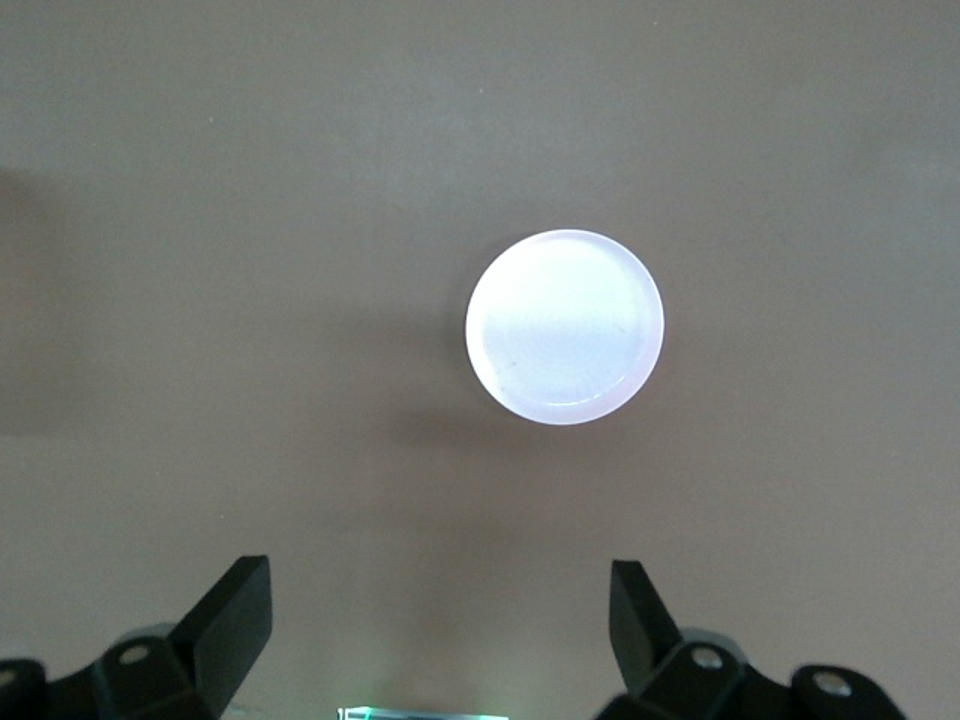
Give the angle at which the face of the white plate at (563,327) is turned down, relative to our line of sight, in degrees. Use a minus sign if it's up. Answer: 10
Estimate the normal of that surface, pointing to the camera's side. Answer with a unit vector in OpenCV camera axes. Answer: [-0.01, 0.23, -0.97]
